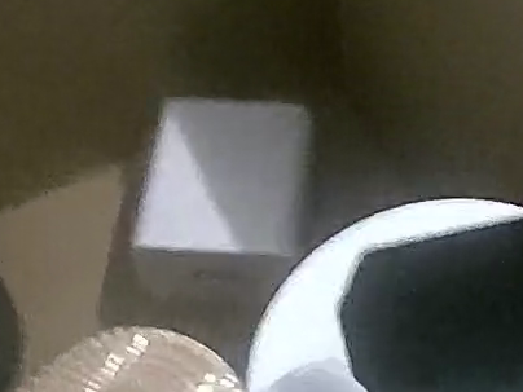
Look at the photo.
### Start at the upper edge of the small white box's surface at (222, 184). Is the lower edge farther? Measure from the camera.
no

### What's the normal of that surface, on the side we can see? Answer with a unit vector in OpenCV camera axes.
[-0.08, -0.57, -0.82]

